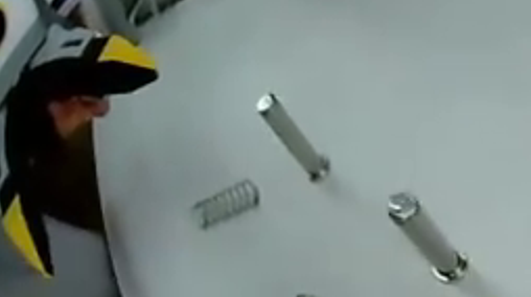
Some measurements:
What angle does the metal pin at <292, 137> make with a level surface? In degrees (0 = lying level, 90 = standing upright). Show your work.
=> Ends: lower <323, 176>; upper <262, 97>
Axis, upper to lower (right, down, forward): (0.57, 0.59, 0.57)
Up: (-0.56, -0.58, -0.59)
Result: 89 degrees
